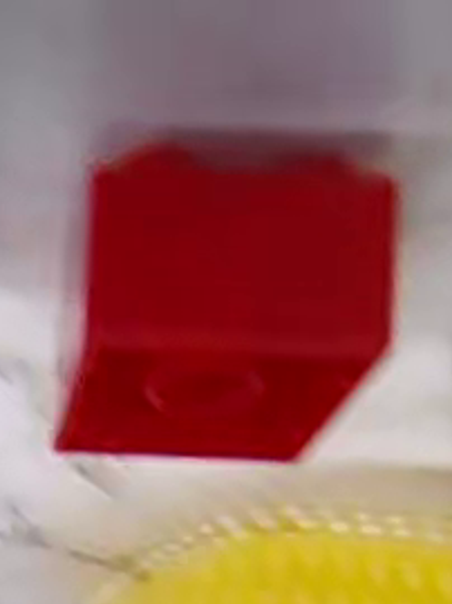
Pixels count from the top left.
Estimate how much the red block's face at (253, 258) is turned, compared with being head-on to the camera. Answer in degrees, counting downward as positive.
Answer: -37
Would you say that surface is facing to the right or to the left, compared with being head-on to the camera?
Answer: to the right
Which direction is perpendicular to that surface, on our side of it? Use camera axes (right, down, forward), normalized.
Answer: (0.26, -0.55, -0.79)
